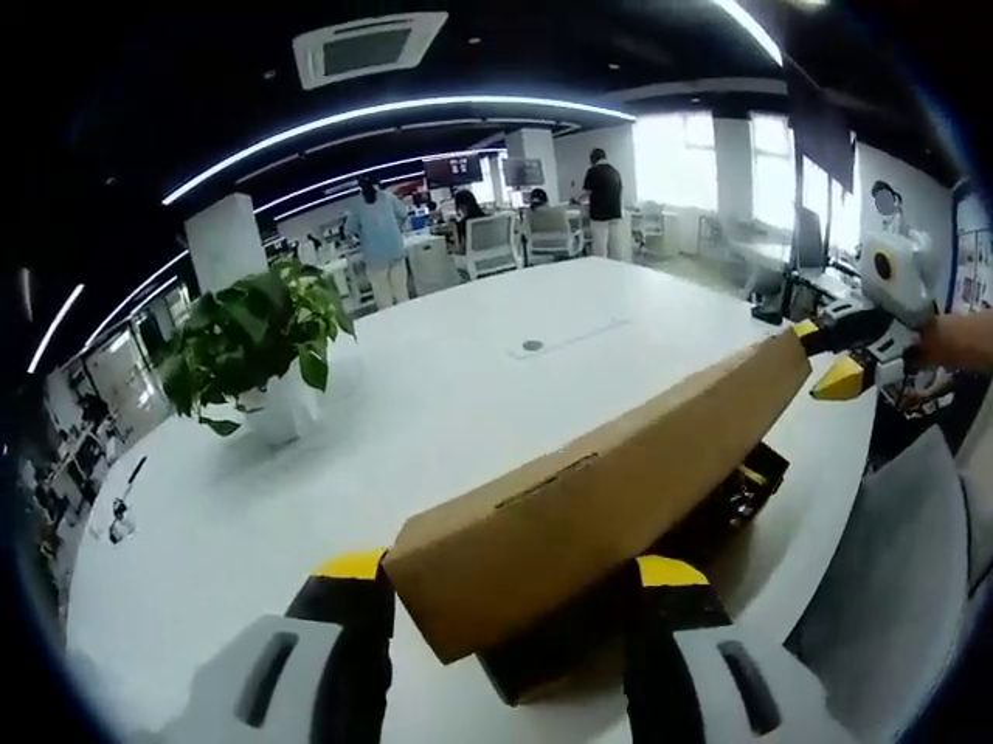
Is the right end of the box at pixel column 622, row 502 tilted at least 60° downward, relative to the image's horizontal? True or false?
false
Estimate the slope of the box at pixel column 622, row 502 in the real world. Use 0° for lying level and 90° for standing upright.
1°
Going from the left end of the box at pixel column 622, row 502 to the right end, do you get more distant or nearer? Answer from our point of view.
more distant
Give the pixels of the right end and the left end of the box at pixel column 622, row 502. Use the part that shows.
column 800, row 340 and column 411, row 620
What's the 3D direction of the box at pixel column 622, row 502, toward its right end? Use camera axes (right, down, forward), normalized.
x=0.87, y=-0.34, z=0.35
